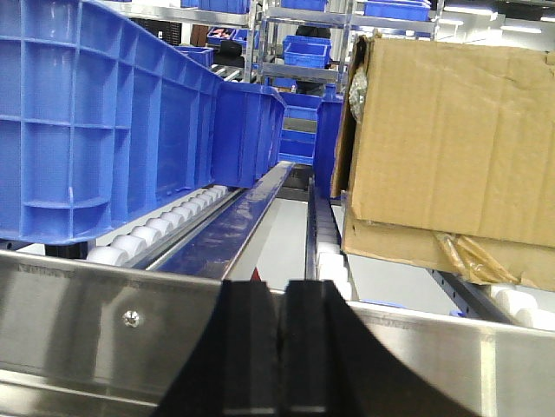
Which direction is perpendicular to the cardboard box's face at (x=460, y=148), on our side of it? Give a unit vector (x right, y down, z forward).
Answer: (-0.18, 0.12, -0.98)
